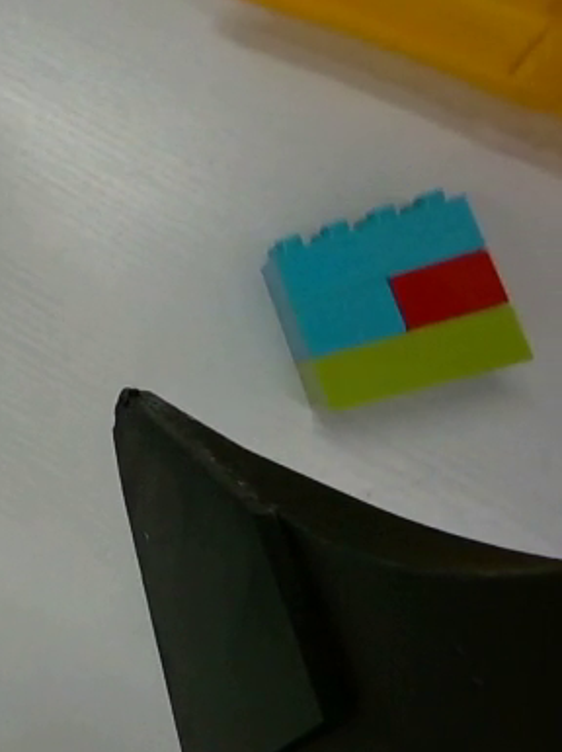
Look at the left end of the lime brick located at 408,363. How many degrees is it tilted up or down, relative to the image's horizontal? 15 degrees down
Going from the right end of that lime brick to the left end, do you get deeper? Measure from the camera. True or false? false
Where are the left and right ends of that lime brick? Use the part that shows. 306,391 and 523,333
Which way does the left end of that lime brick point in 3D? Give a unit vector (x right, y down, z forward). x=-0.95, y=0.29, z=-0.14
